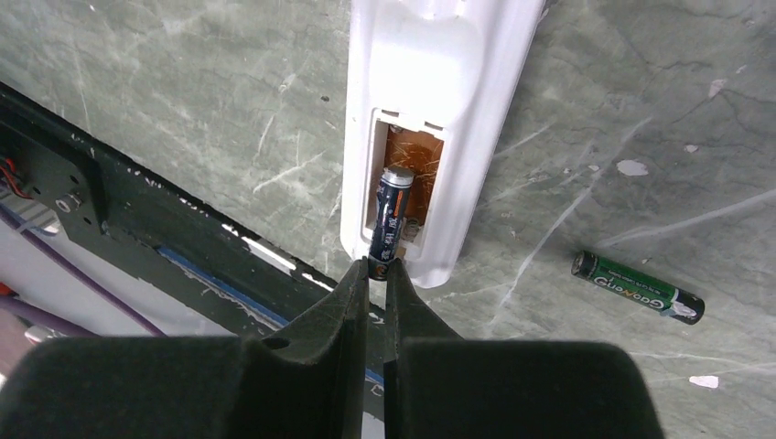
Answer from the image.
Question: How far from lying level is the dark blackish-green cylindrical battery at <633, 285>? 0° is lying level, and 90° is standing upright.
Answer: 1 degree

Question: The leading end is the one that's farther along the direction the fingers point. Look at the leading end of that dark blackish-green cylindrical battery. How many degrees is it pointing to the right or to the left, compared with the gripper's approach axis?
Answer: 66 degrees left

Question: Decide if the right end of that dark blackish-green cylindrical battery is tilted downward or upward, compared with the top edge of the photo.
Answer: down

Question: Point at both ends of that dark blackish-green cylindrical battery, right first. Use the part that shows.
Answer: <702, 315> and <575, 259>

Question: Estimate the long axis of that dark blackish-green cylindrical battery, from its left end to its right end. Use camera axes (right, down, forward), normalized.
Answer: (0.90, 0.41, -0.17)

